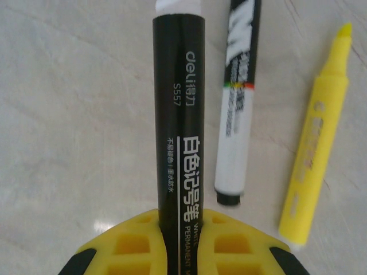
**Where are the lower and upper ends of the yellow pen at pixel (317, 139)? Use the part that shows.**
(290, 244) and (346, 23)

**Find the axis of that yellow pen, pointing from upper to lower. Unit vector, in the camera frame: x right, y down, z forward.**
(-0.15, 0.98, 0.15)

